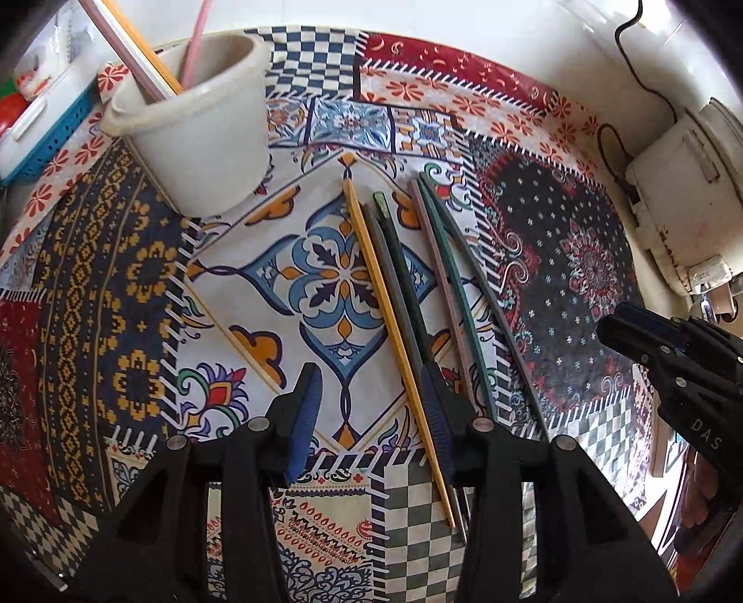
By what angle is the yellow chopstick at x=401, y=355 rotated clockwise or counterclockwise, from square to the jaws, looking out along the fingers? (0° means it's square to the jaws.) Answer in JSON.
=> {"direction": "counterclockwise", "degrees": 19}
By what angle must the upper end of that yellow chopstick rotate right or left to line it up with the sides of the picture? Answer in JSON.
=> {"turn": "right", "degrees": 17}
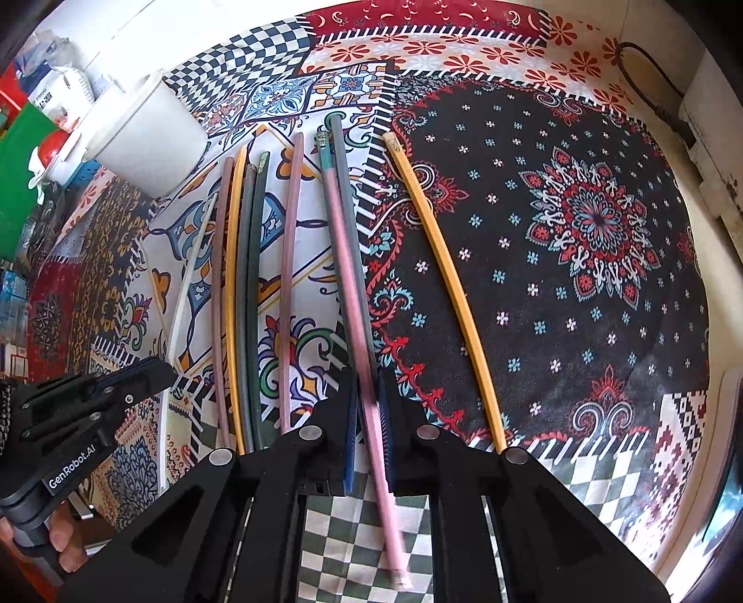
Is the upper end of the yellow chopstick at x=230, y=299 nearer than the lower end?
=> no
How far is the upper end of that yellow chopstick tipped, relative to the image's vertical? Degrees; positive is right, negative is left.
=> 0
